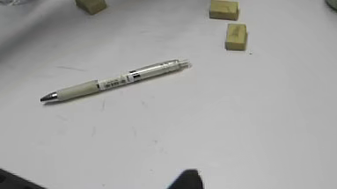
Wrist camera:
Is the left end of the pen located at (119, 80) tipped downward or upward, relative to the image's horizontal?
down
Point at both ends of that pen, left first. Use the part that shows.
(41, 101) and (189, 61)
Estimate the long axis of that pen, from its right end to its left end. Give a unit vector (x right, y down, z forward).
[-0.96, 0.29, -0.05]
